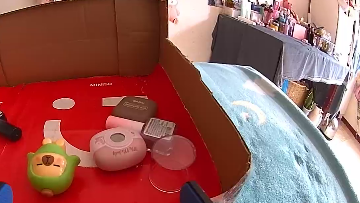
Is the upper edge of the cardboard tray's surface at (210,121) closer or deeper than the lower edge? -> Closer.
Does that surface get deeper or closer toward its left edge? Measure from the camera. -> Deeper.
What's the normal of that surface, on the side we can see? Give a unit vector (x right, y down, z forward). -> (-0.95, 0.07, -0.30)
